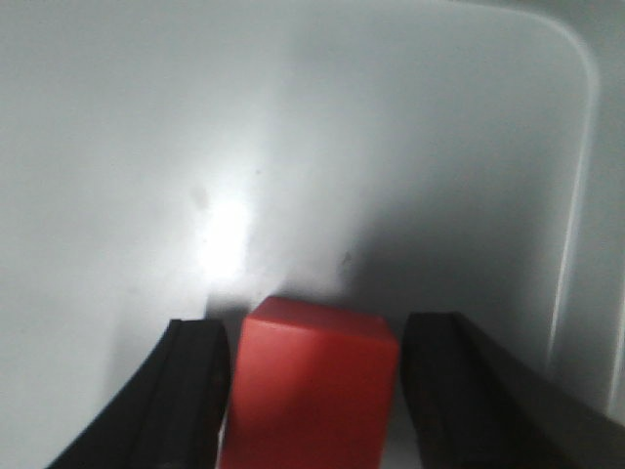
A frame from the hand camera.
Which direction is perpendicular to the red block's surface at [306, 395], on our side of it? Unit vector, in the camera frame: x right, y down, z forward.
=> [0.01, -0.04, -1.00]
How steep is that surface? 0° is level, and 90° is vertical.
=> 6°
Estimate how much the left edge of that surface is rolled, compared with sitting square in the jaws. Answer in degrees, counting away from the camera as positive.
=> 1
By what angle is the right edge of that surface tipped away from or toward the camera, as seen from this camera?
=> 0°
